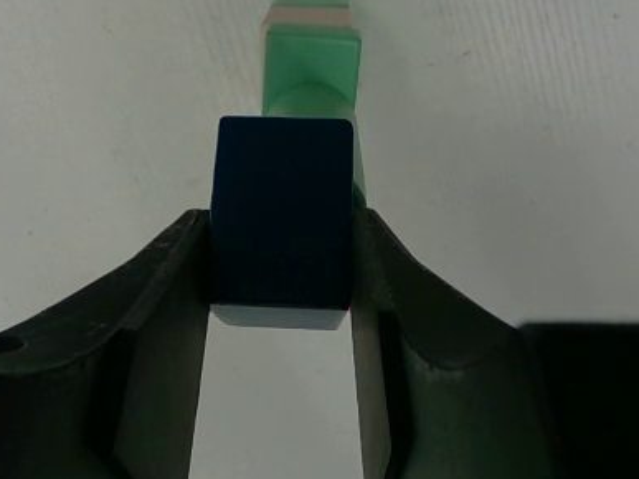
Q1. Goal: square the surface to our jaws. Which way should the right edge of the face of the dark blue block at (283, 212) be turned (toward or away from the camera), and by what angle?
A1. turn it 1 deg toward the camera

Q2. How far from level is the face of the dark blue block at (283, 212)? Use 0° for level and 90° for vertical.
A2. 41 deg

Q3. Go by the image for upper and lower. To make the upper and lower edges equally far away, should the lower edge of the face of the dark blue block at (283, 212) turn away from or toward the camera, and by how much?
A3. turn it 13 deg away from the camera

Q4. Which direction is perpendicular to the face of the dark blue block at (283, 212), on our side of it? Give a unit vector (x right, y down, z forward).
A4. x=0.04, y=-0.19, z=-0.98

